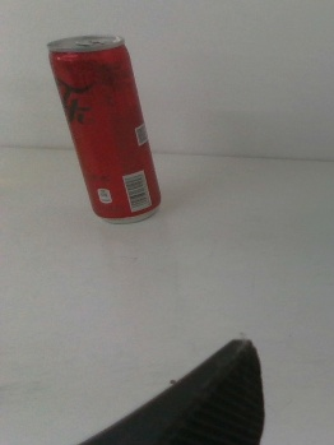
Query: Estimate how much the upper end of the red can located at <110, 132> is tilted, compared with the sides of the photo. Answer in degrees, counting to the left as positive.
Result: 15
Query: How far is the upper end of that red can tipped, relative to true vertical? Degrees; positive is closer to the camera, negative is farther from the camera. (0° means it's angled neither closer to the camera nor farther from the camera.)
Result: 0
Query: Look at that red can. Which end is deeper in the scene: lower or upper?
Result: Lower.
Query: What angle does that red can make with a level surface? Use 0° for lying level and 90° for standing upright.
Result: 88 deg.
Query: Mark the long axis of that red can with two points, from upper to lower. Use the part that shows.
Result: <83, 35> and <134, 221>
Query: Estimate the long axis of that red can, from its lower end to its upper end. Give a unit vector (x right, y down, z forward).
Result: x=-0.19, y=-0.87, z=-0.45
